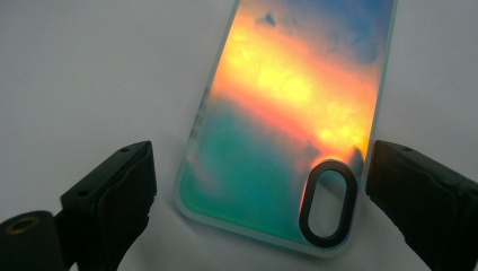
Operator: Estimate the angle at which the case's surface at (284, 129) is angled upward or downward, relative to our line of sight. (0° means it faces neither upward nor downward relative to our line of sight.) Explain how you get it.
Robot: Normal (right, down, forward): (-0.04, -0.23, -0.97)
Result: up by 15 degrees
